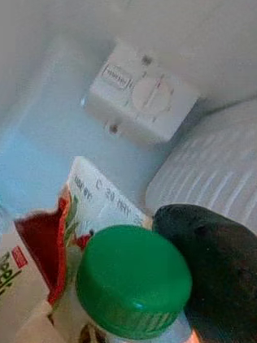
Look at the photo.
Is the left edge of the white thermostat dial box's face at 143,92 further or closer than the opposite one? closer
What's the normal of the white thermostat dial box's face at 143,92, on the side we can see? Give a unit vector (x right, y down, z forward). x=0.14, y=0.10, z=-0.99
